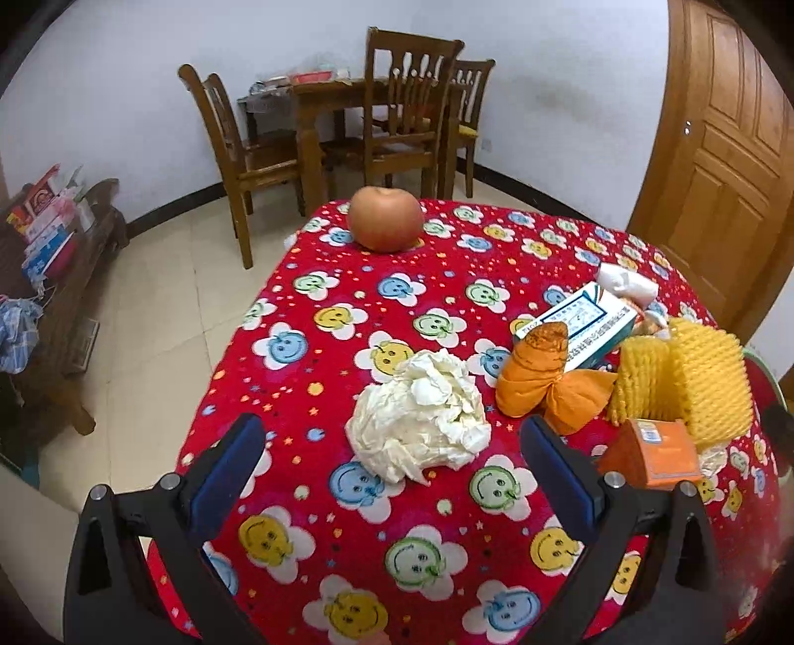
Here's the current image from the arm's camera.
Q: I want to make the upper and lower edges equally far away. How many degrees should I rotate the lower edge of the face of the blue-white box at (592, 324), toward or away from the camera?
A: turn it 46° away from the camera
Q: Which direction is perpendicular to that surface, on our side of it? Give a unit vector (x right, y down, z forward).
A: [-0.27, -0.71, -0.65]
